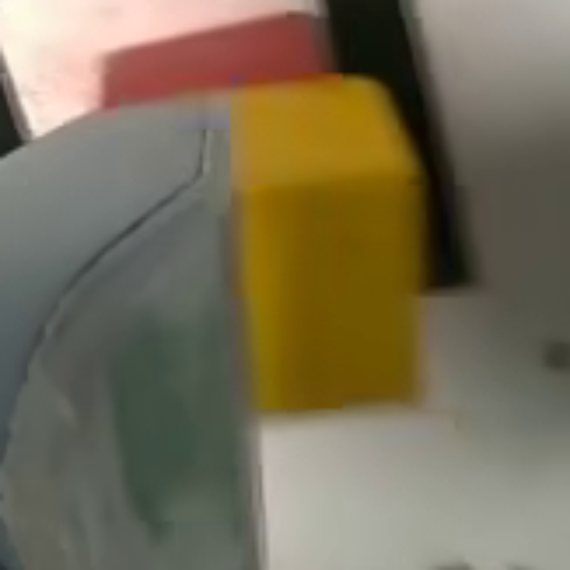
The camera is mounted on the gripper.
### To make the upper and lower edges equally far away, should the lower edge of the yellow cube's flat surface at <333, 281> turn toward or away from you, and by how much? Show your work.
Normal (right, down, forward): x=0.10, y=0.42, z=-0.90
Result: Turn it 25° toward me.

